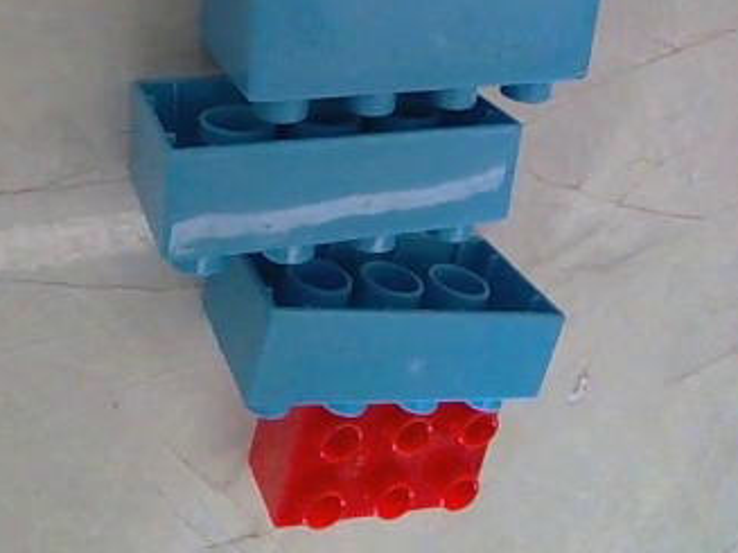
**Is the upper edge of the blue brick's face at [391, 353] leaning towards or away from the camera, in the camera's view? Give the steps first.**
Normal (right, down, forward): [0.40, 0.51, -0.76]
Result: towards the camera

